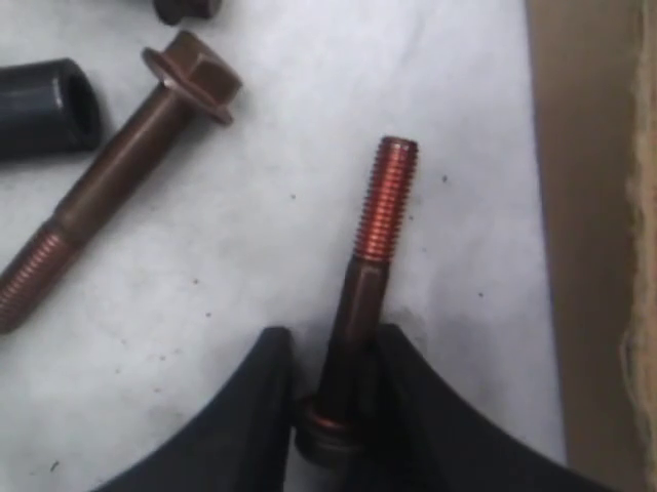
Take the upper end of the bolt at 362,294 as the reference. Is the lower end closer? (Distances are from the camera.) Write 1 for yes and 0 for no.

0

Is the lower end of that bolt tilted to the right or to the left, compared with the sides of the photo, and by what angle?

14 degrees left

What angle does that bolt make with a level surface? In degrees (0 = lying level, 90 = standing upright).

6 degrees

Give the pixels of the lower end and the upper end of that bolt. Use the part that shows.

320,464 and 400,138

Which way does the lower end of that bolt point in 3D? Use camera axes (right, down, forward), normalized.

x=-0.23, y=0.97, z=0.11

